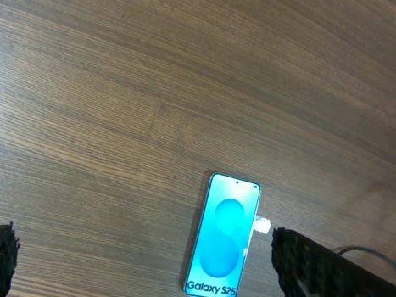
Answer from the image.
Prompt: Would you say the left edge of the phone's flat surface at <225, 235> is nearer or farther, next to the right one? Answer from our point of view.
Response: nearer

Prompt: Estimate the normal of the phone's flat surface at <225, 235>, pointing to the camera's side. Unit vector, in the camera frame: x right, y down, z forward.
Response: x=0.39, y=-0.01, z=-0.92

